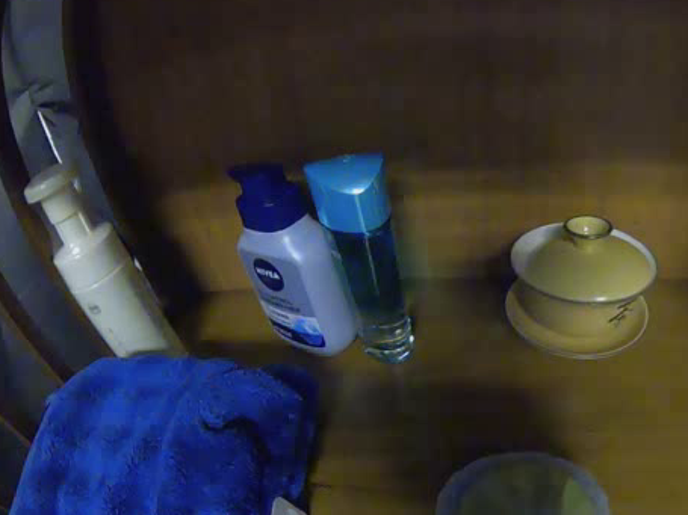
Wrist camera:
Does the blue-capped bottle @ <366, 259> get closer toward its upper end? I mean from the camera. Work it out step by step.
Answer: Ends: upper <341, 156>; lower <395, 361>
Axis, lower to upper (right, down, forward): x=-0.22, y=-0.79, z=-0.57
Result: yes
